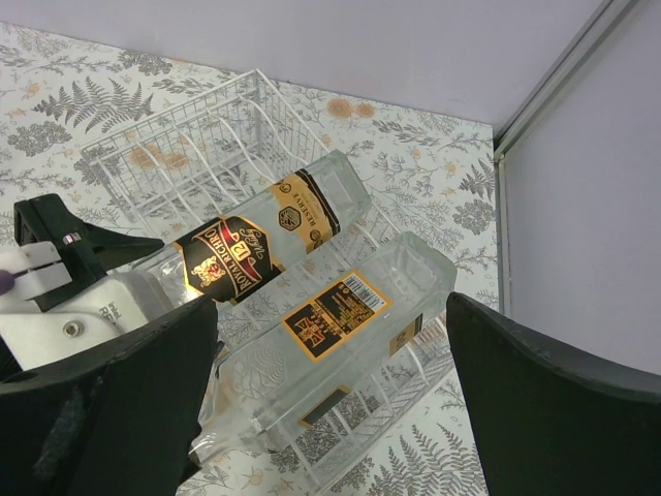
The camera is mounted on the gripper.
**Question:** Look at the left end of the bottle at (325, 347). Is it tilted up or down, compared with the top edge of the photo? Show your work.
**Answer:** Ends: left (192, 452); right (444, 253)
Result: Down.

